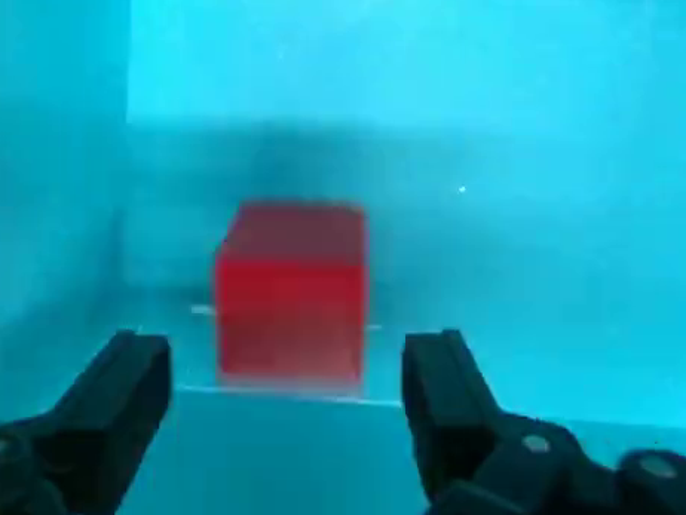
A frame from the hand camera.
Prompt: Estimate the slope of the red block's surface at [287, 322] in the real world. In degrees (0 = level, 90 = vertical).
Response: 3 degrees

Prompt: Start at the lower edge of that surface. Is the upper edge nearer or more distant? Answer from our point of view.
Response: nearer

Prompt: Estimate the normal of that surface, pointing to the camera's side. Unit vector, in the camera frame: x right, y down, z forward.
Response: x=0.01, y=0.35, z=-0.94

